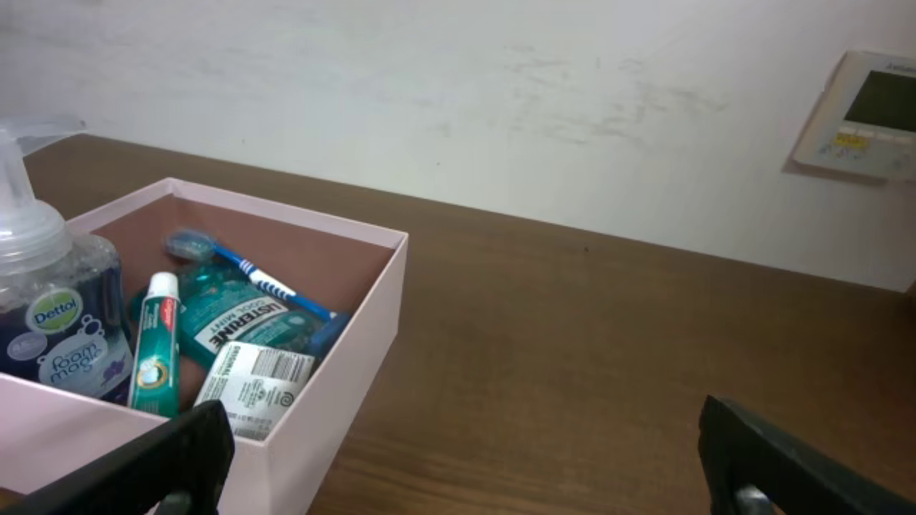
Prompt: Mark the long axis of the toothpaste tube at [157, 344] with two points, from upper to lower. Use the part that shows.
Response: [162, 272] and [152, 419]

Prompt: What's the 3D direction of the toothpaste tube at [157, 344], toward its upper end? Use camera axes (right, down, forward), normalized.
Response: [-0.30, -0.77, 0.56]

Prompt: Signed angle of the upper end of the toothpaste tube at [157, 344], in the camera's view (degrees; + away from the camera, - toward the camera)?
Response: 31

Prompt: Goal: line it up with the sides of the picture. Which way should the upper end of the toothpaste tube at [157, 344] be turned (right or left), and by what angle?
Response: turn it left by 4°

